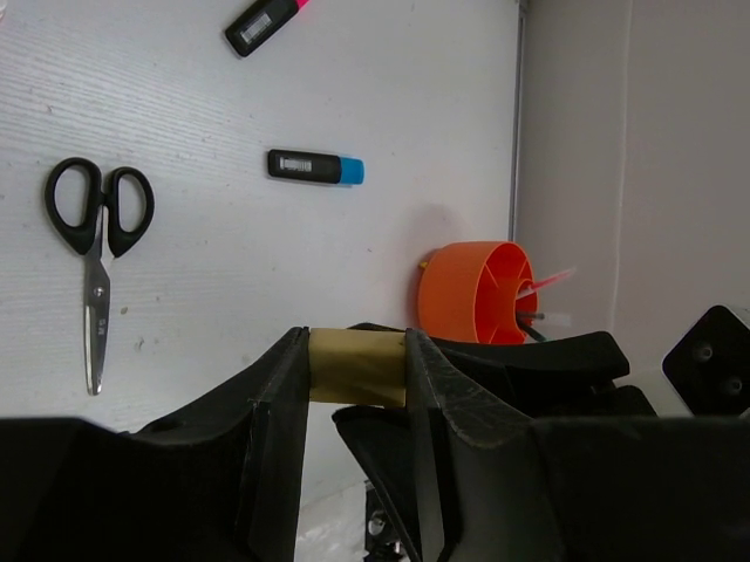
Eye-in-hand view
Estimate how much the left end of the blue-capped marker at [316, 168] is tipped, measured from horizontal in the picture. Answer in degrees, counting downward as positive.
-6

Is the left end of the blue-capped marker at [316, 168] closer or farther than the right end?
closer

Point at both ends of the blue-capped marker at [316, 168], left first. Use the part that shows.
[267, 163] and [364, 173]

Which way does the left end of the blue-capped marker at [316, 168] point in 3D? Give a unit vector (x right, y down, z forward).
x=-0.73, y=0.08, z=-0.67

